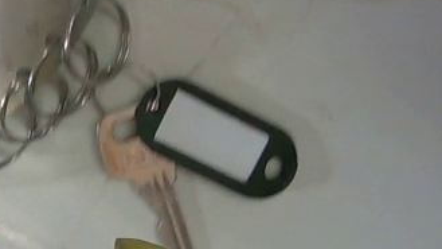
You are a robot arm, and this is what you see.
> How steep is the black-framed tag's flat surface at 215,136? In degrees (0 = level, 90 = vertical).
2°
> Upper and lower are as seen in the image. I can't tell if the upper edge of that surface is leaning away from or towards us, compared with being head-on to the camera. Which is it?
towards
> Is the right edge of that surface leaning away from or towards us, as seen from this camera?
away
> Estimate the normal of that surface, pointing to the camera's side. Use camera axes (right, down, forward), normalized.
[0.30, 0.26, -0.92]
